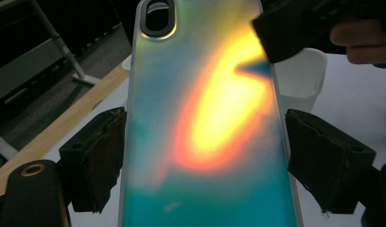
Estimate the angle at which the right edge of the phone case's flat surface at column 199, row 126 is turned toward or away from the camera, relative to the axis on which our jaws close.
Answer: Toward by 4°.
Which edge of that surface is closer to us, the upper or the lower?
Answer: Lower.
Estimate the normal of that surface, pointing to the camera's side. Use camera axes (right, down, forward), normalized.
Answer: x=-0.03, y=-0.26, z=-0.96
